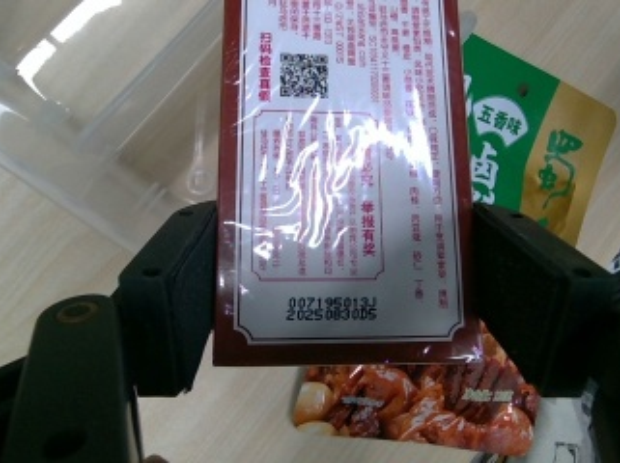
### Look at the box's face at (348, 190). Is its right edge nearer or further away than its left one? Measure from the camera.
further away

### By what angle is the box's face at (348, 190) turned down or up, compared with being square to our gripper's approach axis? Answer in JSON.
{"direction": "up", "degrees": 28}

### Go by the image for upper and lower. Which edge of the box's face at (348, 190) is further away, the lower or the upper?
upper

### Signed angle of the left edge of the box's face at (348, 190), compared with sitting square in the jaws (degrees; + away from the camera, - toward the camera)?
-6

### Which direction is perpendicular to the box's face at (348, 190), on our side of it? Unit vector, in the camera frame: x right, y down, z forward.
[0.09, -0.16, -0.98]

